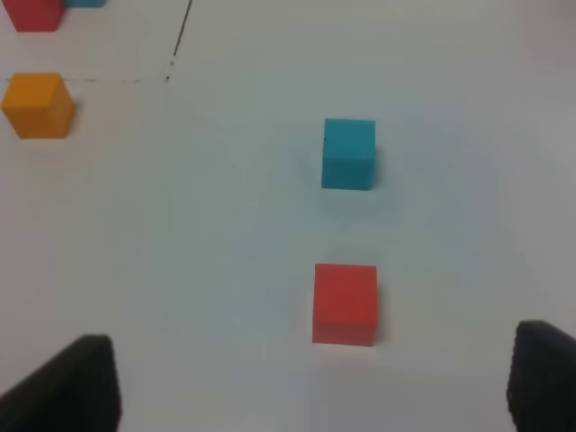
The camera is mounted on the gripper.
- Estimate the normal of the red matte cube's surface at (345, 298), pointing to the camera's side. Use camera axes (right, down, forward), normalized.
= x=-0.03, y=-0.54, z=-0.84
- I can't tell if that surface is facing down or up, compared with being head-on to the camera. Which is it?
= Up.
